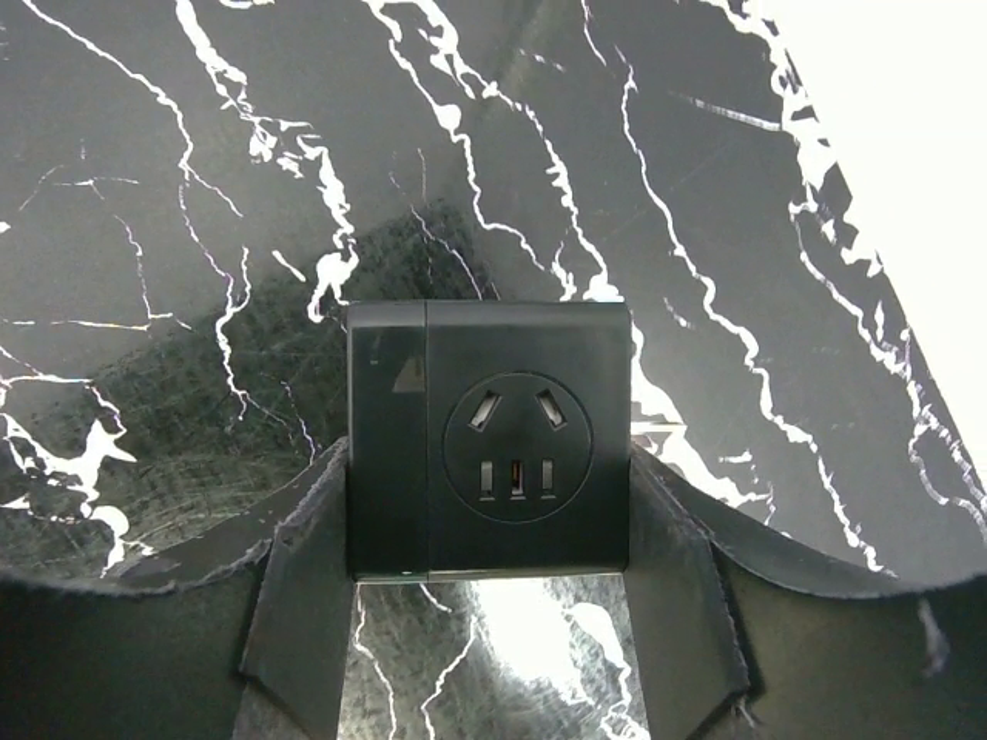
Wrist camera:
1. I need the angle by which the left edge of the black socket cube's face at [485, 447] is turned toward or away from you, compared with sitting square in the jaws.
toward me by 5 deg
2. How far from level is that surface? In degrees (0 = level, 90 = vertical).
7 deg
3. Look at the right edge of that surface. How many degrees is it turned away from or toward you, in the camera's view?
away from me by 3 deg
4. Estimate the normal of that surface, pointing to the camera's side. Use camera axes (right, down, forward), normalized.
[0.07, -0.02, -1.00]
